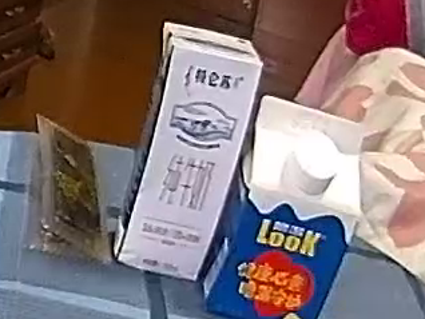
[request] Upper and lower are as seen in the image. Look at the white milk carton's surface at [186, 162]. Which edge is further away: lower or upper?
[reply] The lower edge
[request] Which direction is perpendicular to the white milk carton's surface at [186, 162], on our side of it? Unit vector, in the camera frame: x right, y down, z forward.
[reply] (0.15, 0.42, -0.90)
